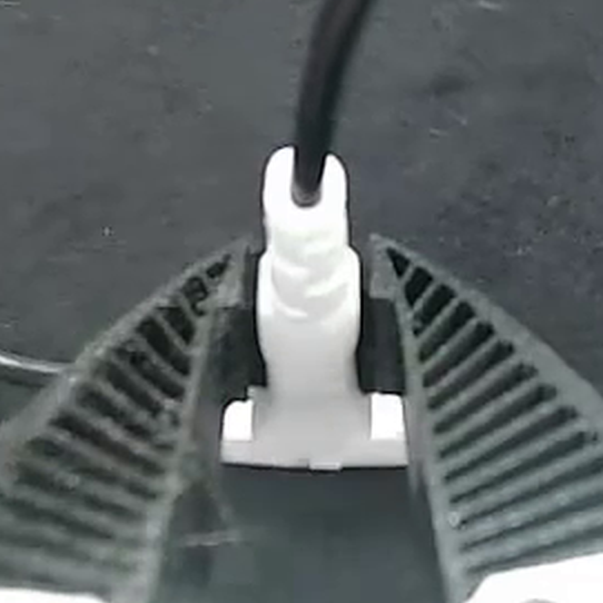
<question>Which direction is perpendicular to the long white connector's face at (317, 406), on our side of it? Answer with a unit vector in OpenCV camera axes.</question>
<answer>[0.01, 0.72, -0.70]</answer>
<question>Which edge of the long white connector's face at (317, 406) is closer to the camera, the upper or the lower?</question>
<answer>the upper edge</answer>
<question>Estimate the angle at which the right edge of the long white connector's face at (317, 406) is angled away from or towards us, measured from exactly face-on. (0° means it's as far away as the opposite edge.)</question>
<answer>2 degrees away from us</answer>
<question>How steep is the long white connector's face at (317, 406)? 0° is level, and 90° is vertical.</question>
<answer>72 degrees</answer>
